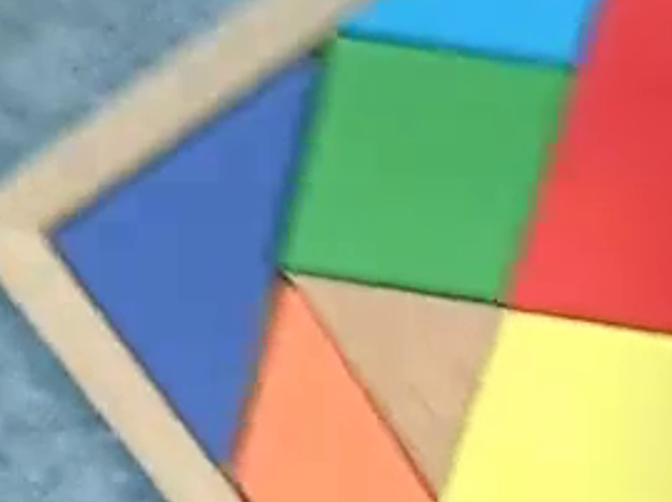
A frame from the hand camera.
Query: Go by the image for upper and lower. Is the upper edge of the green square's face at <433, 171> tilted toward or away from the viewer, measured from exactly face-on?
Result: Toward
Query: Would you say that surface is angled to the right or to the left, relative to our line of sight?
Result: Right
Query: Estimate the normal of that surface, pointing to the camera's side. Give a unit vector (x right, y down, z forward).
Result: x=0.14, y=0.22, z=-0.97
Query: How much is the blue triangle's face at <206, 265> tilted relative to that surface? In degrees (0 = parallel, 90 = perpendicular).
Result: 2 degrees
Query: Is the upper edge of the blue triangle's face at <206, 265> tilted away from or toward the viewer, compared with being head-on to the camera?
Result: Toward
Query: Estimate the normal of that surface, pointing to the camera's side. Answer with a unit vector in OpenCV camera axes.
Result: x=0.10, y=0.23, z=-0.97
